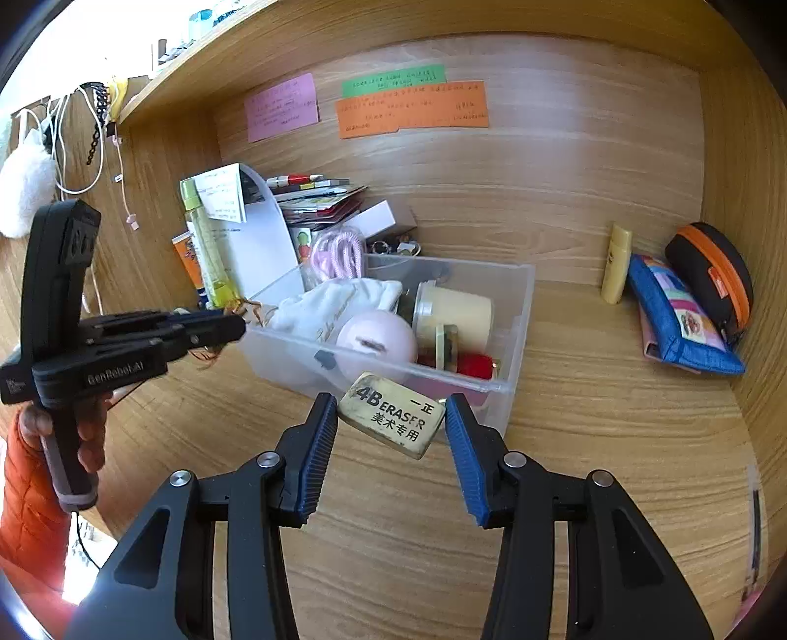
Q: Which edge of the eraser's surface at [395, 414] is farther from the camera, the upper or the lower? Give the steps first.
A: Normal (right, down, forward): x=-0.04, y=-0.63, z=-0.77
Result: Upper.
